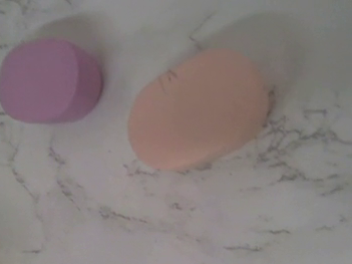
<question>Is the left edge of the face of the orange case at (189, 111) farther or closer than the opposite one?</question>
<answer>Farther.</answer>
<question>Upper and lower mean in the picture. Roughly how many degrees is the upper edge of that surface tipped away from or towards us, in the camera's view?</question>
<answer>8° away from us.</answer>
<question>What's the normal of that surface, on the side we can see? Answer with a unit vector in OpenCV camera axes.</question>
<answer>x=-0.45, y=-0.08, z=-0.89</answer>
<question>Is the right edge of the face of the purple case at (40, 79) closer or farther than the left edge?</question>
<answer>Closer.</answer>
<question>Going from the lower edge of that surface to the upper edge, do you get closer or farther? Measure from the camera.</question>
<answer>Farther.</answer>
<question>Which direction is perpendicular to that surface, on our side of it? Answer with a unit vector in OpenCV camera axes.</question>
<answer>x=-0.42, y=-0.11, z=-0.90</answer>
